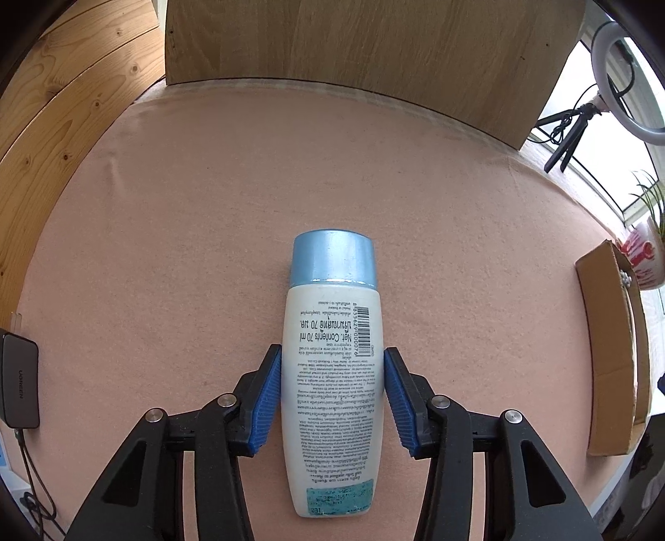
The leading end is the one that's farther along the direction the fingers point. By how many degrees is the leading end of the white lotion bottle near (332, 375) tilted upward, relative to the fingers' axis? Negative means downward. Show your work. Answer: Ends: upper (331, 229); lower (335, 517)
Axis, lower to upper (right, down, forward): [-0.01, -0.93, 0.37]
Fingers: [-0.01, -0.21, 0.98]
Result: 56
